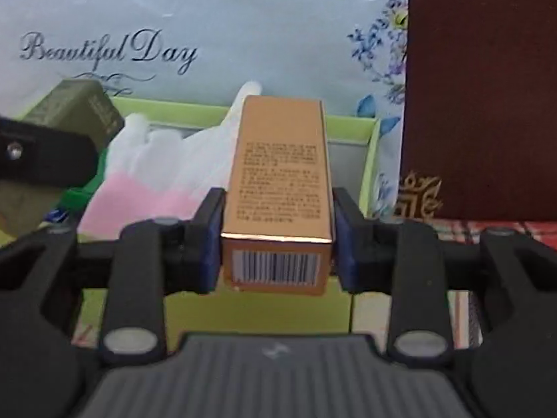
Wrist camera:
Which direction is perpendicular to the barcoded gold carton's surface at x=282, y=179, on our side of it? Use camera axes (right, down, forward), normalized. x=0.00, y=-0.69, z=-0.72
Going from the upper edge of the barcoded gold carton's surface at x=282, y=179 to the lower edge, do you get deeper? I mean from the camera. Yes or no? No
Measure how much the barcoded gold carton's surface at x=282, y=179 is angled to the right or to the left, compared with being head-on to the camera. 0°
